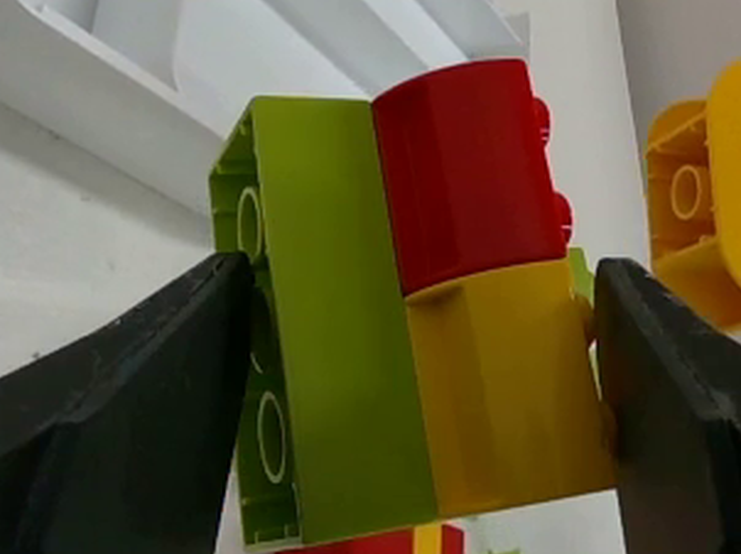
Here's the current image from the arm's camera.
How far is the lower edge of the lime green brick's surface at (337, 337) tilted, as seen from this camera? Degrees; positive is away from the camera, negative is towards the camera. -11
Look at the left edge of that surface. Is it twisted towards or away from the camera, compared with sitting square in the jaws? Towards the camera
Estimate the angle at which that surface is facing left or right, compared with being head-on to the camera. Right by 8°
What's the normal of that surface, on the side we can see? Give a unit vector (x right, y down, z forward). x=0.16, y=-0.25, z=-0.95
